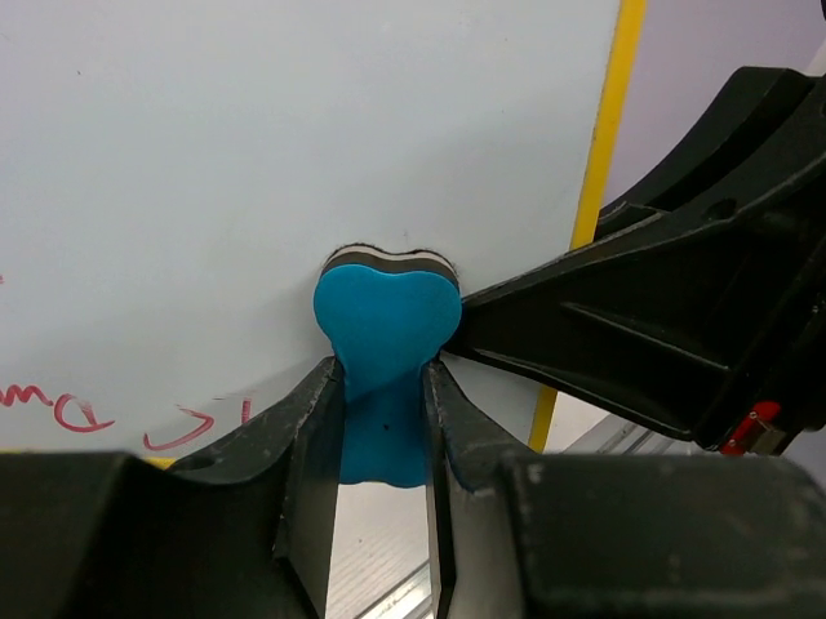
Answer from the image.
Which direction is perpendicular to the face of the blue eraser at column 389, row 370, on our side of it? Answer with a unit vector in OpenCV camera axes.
x=0.02, y=0.37, z=-0.93

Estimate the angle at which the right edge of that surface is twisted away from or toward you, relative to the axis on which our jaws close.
away from me by 1 deg

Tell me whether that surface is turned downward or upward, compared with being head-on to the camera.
downward

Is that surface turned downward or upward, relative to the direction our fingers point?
upward

